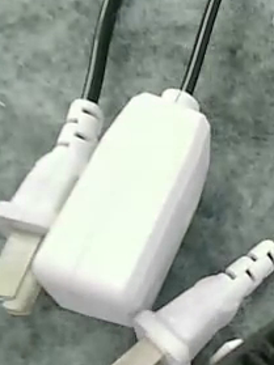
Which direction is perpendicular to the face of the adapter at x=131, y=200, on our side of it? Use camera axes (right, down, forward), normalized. (-0.16, -0.38, -0.91)
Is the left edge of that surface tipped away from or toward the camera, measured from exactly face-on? away
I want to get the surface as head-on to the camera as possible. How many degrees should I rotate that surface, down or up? turn it down by 21 degrees
